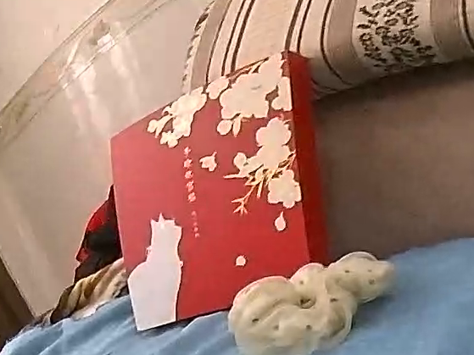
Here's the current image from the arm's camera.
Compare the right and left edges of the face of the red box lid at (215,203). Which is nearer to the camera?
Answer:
Right.
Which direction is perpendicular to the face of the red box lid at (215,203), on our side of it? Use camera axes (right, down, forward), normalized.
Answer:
(-0.60, -0.04, -0.80)
